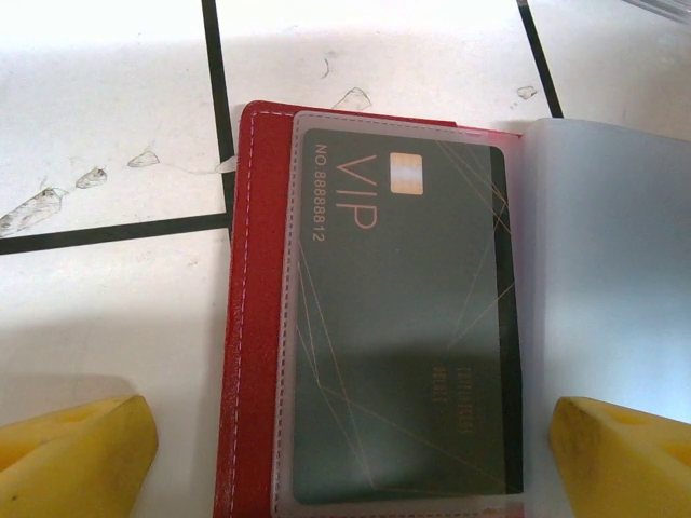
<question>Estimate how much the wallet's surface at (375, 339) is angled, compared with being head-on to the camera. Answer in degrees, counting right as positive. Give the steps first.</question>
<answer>Normal (right, down, forward): [0.14, -0.24, -0.96]
Result: 12</answer>
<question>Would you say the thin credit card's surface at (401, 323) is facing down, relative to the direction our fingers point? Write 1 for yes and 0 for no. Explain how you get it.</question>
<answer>Normal (right, down, forward): [0.15, -0.24, -0.96]
Fingers: [0.00, -0.44, 0.90]
Result: 0</answer>
